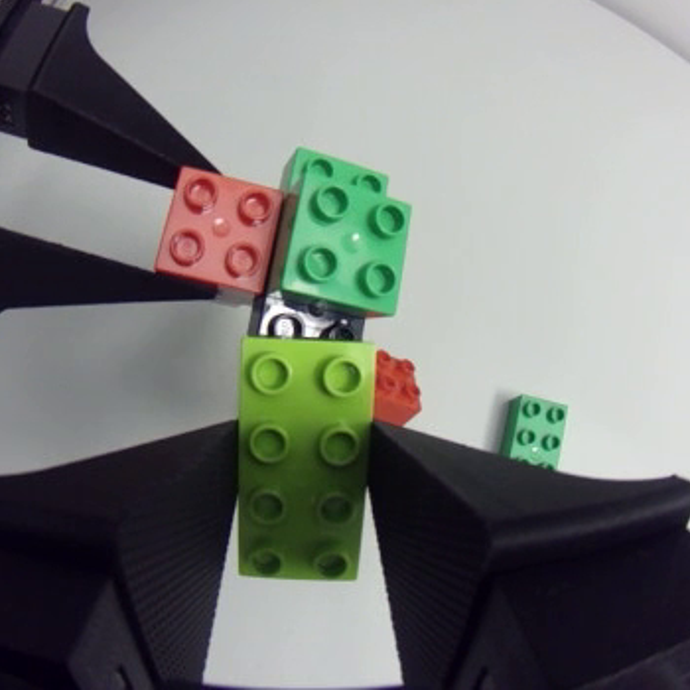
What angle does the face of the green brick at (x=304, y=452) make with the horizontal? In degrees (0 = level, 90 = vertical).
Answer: 17°
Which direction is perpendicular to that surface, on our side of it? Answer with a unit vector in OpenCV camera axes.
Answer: [0.07, 0.01, -1.00]
